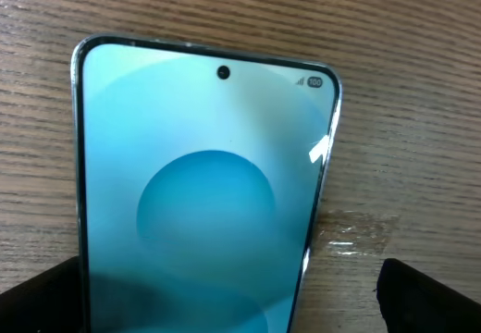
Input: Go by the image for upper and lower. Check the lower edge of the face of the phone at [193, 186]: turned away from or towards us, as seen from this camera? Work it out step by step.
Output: Normal (right, down, forward): [0.19, 0.28, -0.94]
Result: away
